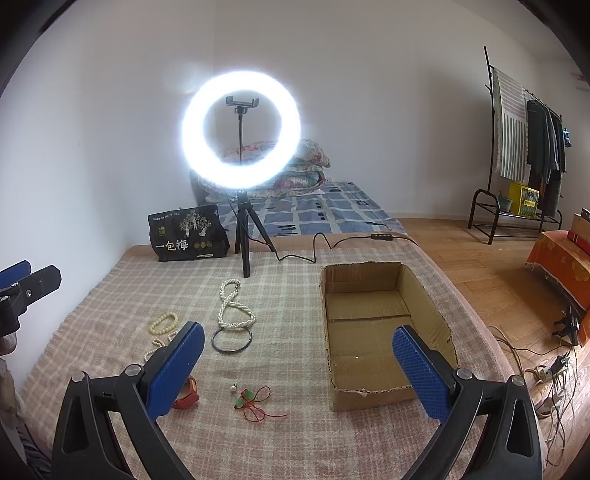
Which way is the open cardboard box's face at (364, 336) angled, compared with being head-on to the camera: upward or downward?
up
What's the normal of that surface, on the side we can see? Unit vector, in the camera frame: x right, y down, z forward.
x=-0.07, y=-0.91, z=-0.41
